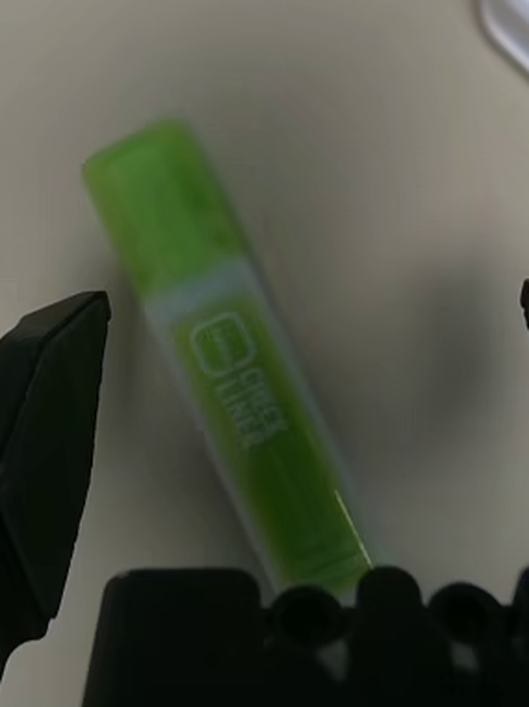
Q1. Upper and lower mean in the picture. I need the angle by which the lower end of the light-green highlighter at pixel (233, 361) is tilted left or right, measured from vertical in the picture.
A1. right by 23 degrees

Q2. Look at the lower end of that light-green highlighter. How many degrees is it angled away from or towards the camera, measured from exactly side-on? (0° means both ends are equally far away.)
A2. towards by 4 degrees

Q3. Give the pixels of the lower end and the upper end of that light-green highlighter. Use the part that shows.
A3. (335, 605) and (137, 129)

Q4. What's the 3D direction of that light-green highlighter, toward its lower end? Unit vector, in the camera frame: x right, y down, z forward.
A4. [0.39, 0.92, -0.06]

